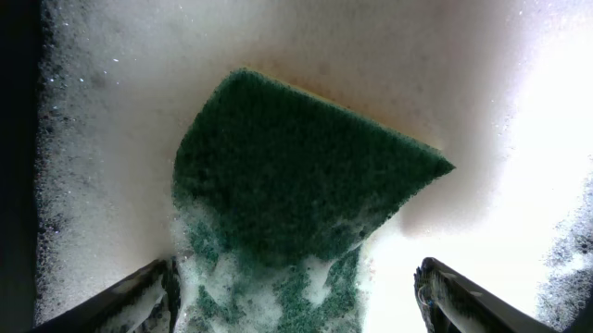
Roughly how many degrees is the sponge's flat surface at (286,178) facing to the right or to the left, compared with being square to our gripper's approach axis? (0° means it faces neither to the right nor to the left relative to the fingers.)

right by 3°

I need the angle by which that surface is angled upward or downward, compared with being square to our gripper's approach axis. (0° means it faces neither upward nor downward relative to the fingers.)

up by 8°

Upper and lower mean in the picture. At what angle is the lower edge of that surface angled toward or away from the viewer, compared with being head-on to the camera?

away by 20°

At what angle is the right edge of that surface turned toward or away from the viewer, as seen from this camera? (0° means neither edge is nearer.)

0°

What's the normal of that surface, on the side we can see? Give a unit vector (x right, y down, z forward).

(0.04, 0.31, -0.95)

